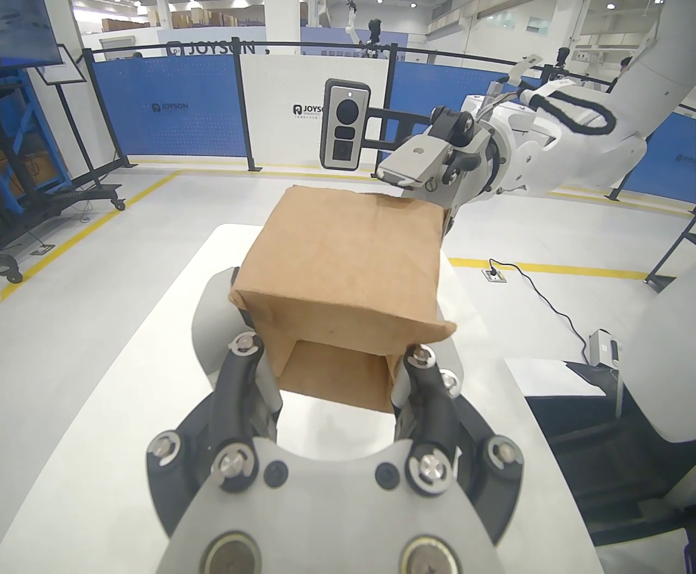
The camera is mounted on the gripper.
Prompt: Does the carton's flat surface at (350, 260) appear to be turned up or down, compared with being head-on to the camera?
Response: up

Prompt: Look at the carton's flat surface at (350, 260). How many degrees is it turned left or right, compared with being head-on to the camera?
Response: 6 degrees right

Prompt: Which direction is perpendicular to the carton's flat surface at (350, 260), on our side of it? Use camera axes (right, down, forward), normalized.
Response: (0.07, -0.57, -0.82)

